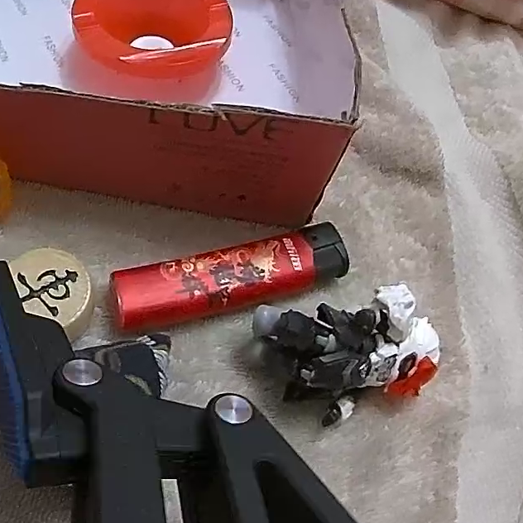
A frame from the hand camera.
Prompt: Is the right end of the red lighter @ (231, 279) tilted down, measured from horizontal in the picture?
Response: no

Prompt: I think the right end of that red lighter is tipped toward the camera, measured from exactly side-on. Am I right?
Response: no

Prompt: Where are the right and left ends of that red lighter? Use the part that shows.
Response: (345, 243) and (114, 307)

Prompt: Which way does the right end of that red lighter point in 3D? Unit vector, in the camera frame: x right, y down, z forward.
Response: x=0.89, y=-0.21, z=0.41

